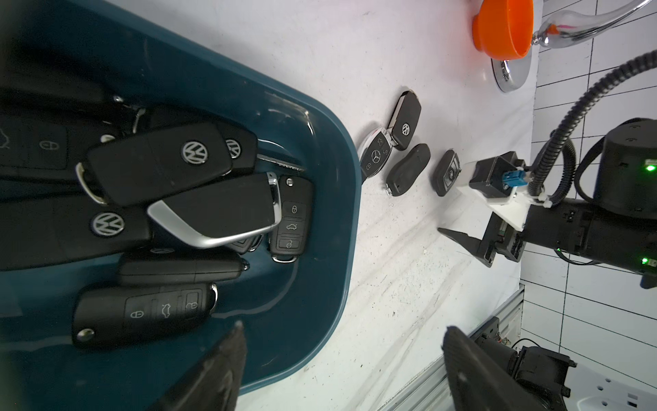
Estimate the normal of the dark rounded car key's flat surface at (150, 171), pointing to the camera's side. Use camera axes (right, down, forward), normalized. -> x=0.50, y=0.02, z=-0.86
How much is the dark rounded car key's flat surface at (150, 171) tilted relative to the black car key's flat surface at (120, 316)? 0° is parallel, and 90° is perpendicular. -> 11°
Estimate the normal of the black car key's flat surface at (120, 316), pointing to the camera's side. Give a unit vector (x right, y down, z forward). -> x=0.66, y=0.04, z=-0.75
